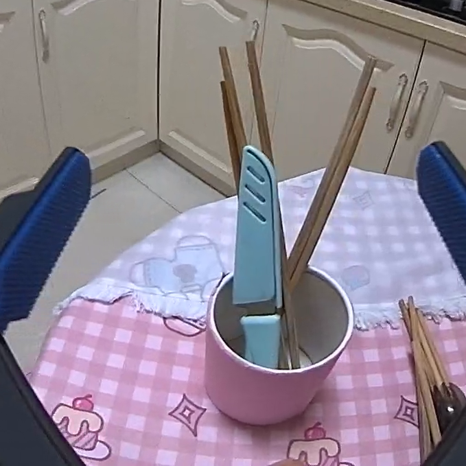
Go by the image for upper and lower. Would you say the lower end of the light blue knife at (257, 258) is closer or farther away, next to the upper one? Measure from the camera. farther away
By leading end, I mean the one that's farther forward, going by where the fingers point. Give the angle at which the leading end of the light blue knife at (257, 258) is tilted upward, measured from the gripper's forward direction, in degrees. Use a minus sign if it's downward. 66
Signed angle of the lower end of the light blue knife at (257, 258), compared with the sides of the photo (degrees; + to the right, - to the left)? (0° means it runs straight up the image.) 1
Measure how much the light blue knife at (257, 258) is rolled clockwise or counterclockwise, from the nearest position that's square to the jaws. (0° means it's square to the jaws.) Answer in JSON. {"direction": "CCW", "degrees": 1}
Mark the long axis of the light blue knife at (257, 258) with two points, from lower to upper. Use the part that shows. (259, 369) and (256, 146)
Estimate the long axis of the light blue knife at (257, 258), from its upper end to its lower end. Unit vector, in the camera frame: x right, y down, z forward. x=0.02, y=0.95, z=0.32
